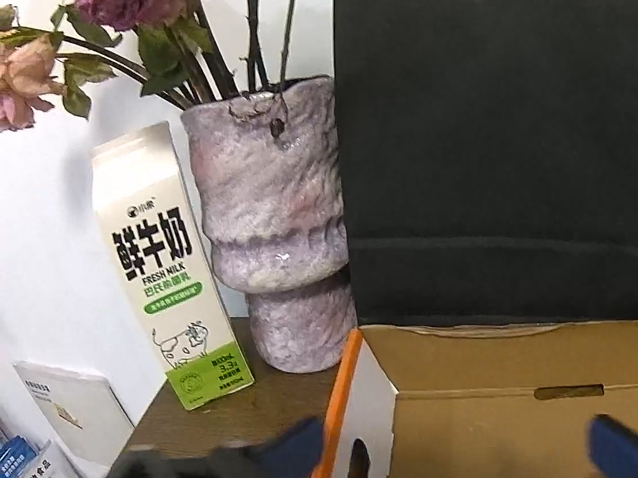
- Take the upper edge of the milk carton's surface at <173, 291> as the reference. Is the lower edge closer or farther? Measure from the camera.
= farther
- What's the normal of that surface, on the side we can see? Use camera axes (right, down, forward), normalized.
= [0.31, 0.30, -0.90]
